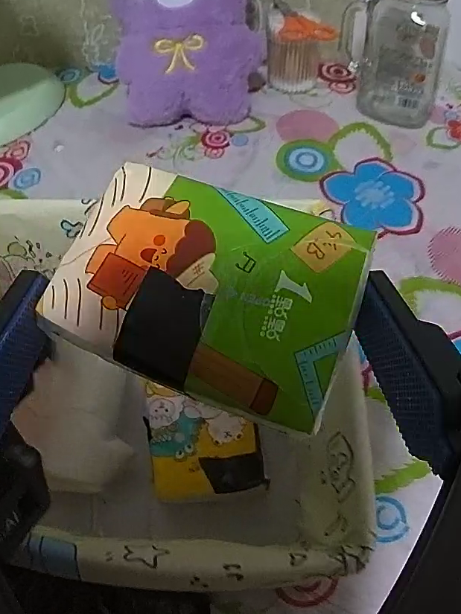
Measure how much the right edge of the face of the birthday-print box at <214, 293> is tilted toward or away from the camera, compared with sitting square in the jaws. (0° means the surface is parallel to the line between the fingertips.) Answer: Toward the camera by 7°.
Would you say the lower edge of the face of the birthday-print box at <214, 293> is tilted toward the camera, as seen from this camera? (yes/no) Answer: Yes.
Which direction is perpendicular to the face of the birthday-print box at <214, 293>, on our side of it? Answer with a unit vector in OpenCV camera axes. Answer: (-0.07, -0.33, -0.94)
